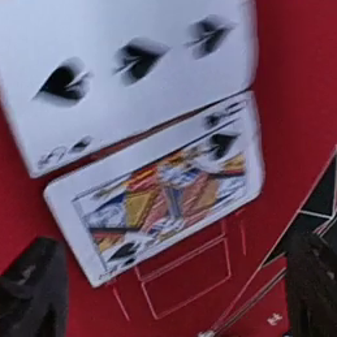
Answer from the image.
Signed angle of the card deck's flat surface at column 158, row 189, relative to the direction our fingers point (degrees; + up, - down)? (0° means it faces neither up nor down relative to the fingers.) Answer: 6
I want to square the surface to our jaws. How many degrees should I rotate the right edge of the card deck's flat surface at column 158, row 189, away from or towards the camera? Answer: turn it 29 degrees towards the camera
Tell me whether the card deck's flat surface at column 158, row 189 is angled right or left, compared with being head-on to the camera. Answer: right
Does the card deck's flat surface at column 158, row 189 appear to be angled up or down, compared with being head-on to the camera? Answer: down
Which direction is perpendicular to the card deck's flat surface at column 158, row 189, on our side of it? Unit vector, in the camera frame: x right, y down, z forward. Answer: x=0.48, y=0.51, z=-0.71
